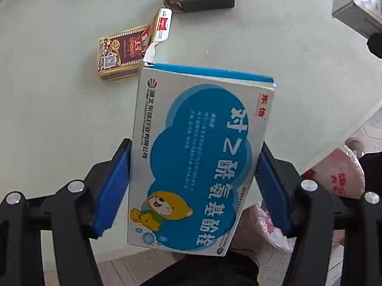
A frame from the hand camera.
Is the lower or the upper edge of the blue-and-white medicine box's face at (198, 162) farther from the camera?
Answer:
Lower.
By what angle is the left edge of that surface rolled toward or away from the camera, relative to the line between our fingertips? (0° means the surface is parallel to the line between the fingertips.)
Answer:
Away by 3 degrees.
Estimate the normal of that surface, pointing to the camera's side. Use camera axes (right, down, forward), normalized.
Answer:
(-0.04, 0.36, -0.93)
